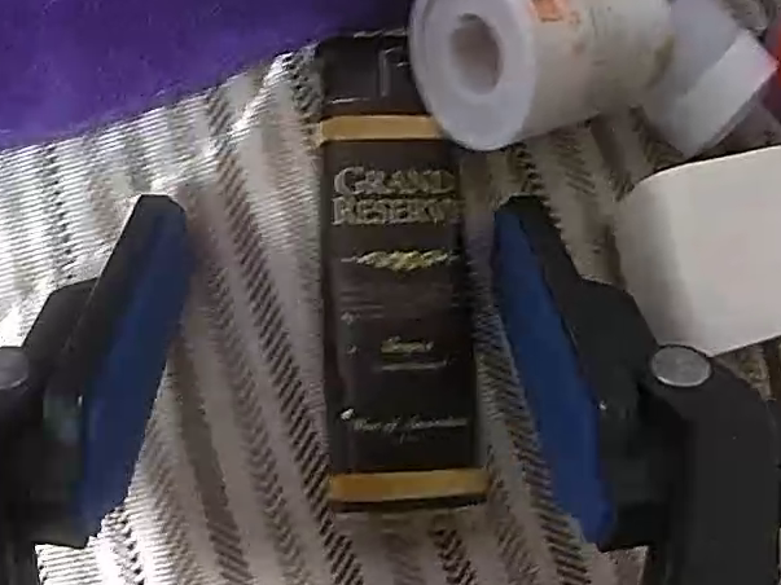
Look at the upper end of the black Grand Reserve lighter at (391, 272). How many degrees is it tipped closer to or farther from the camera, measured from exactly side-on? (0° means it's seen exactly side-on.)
12° farther from the camera.

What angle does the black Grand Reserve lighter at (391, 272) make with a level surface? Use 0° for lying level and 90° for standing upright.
0°.

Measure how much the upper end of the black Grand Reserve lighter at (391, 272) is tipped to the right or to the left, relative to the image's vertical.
4° to the left.

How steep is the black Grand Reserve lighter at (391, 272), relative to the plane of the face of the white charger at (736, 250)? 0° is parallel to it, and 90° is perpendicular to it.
1°.

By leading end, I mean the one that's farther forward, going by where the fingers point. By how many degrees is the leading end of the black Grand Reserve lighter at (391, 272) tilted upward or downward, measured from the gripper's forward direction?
45° upward.

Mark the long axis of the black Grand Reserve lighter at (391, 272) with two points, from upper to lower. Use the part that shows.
(372, 34) and (407, 509)

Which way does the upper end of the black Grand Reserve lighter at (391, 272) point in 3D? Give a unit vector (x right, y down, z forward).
x=-0.07, y=-0.98, z=0.16

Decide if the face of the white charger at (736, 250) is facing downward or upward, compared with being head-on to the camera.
Upward.

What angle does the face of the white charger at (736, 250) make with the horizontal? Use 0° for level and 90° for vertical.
3°.

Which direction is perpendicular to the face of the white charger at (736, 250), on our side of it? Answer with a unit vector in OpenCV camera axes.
x=0.03, y=-0.18, z=-0.98

